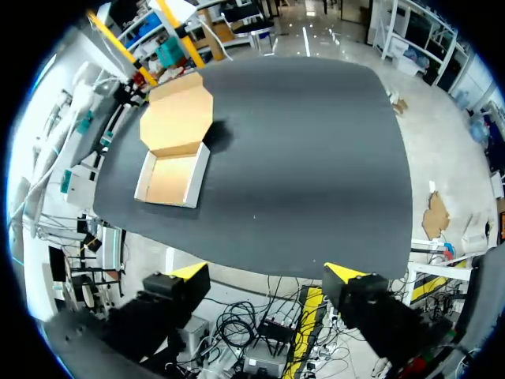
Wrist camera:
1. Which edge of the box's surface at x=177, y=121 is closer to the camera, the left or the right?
The right edge
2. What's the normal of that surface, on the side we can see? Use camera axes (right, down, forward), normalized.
(-0.27, 0.27, -0.93)
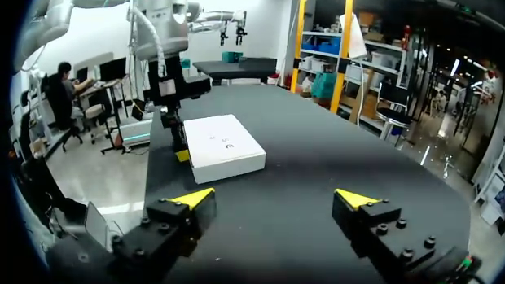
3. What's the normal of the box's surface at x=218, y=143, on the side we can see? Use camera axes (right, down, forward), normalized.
(0.05, -0.84, -0.53)
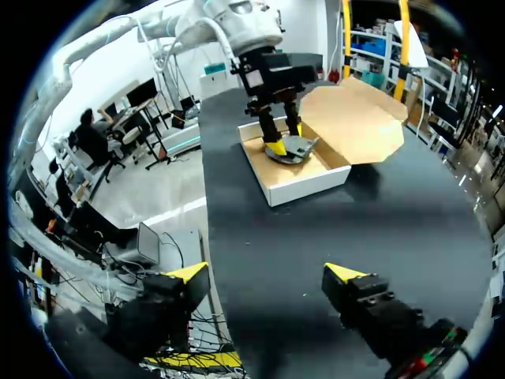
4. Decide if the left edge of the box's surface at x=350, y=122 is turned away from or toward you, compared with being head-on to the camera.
Away from me
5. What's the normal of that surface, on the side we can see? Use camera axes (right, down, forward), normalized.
(-0.64, -0.35, -0.69)
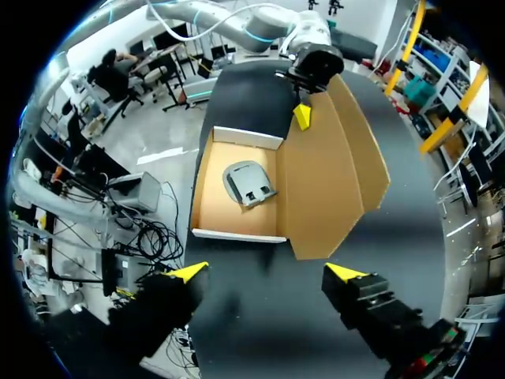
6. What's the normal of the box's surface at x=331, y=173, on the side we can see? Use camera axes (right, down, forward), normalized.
(-0.97, -0.18, -0.18)
